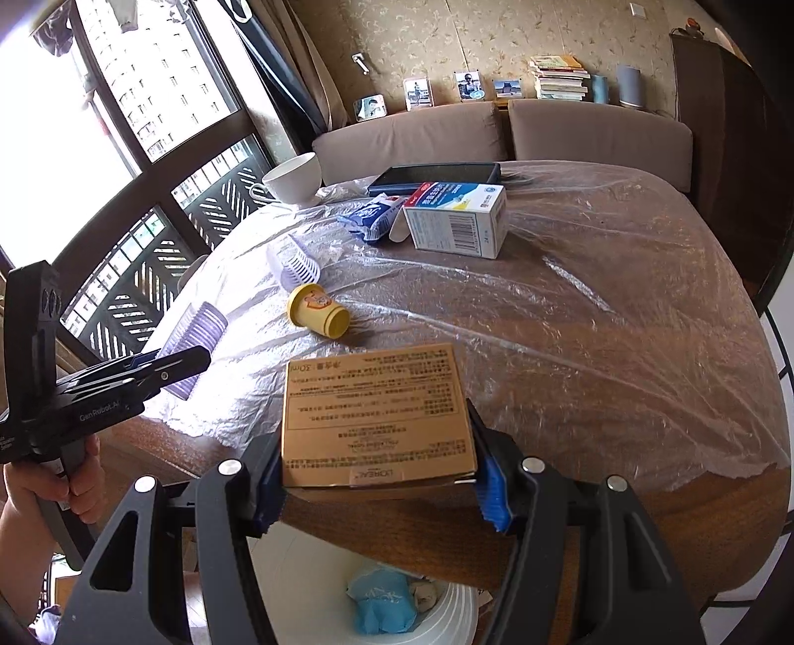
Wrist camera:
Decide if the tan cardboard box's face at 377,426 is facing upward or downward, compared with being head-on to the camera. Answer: upward
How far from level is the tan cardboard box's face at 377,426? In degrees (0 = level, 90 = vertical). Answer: 15 deg
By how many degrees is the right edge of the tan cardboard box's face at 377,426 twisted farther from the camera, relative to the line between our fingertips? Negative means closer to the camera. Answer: -4
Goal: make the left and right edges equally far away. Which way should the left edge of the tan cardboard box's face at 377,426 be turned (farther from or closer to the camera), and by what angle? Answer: turn it 5 deg closer to the camera
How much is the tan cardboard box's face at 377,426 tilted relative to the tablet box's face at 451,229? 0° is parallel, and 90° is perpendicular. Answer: 90 deg
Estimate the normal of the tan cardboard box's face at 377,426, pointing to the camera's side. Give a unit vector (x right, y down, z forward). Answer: [-0.03, -0.58, -0.81]
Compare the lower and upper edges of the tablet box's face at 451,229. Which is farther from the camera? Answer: the lower edge
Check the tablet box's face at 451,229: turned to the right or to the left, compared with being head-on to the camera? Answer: to the left
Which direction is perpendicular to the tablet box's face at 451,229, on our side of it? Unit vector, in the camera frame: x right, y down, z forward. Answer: [-0.48, 0.72, -0.50]
